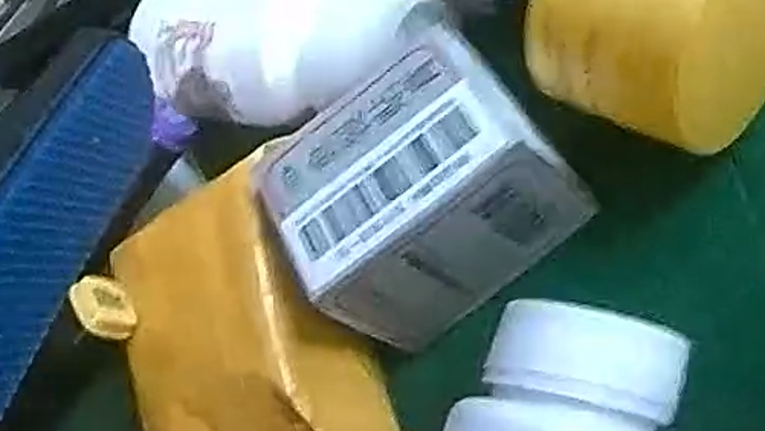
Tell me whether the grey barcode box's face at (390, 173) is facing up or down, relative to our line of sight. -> up
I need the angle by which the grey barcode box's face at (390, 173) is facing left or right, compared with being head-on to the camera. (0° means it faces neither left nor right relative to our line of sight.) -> 34 degrees left
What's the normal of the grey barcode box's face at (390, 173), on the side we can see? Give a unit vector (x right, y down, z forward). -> (-0.52, -0.37, -0.77)
